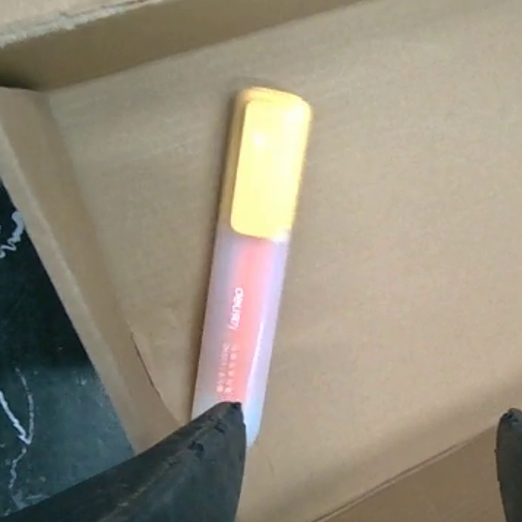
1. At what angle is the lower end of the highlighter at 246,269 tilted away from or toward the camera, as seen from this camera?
7° away from the camera
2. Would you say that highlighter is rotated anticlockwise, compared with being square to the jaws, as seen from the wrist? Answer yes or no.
no
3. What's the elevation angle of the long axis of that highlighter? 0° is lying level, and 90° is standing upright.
2°
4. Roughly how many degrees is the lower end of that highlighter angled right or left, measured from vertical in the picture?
9° left
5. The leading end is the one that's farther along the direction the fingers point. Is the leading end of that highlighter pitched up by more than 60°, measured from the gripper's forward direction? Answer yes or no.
no
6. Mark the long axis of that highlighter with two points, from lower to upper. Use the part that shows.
219,441 and 276,90
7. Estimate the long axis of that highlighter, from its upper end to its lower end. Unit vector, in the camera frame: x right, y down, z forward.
(-0.17, 0.98, 0.09)
